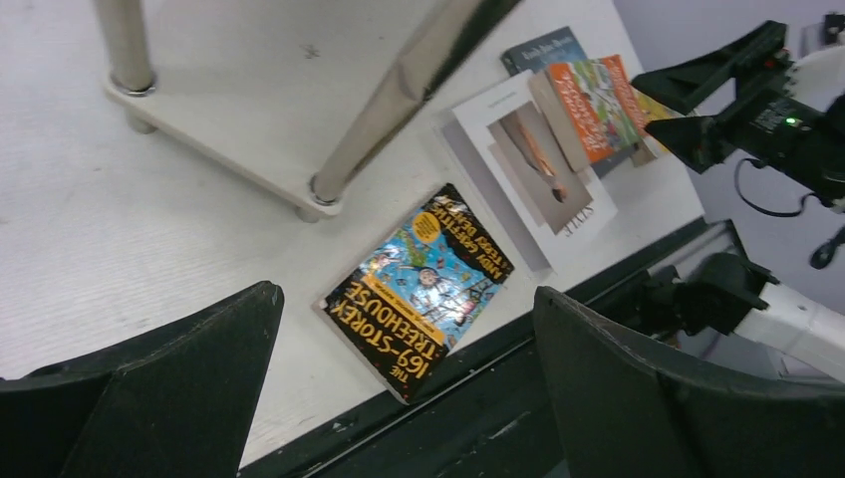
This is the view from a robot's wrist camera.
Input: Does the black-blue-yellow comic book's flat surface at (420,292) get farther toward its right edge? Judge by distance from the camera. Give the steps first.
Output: Normal (right, down, forward): (0.49, -0.19, -0.85)
Result: yep
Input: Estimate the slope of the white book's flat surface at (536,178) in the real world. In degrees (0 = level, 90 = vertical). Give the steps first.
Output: Normal (right, down, forward): (0.48, -0.22, -0.85)
Up: (0.46, -0.22, -0.86)
Result: 1°
